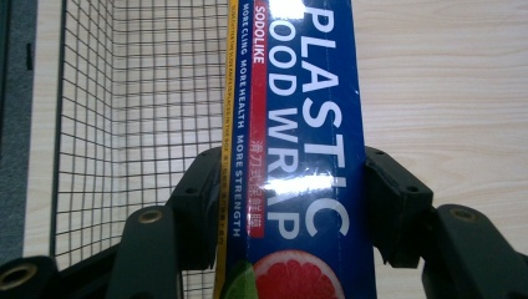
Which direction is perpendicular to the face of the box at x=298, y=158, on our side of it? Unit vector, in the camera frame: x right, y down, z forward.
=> [0.18, -0.28, -0.94]
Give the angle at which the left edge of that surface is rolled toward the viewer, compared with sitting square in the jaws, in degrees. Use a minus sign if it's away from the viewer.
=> 11
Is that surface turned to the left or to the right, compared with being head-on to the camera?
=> Right
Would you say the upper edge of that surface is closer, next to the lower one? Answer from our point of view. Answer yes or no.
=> No
